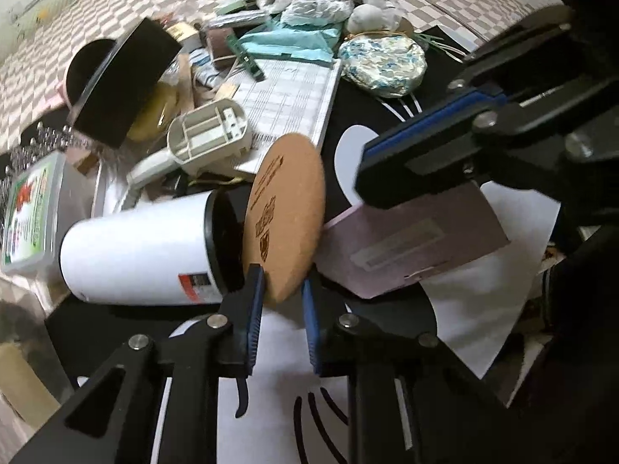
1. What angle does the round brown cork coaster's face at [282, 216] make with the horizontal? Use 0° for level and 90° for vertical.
58 degrees
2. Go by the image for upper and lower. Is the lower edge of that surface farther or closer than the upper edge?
Closer
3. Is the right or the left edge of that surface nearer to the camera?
The right edge
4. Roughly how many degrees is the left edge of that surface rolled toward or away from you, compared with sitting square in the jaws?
62 degrees away from me
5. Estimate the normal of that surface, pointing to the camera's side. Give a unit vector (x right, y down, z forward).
[-0.82, -0.15, -0.55]
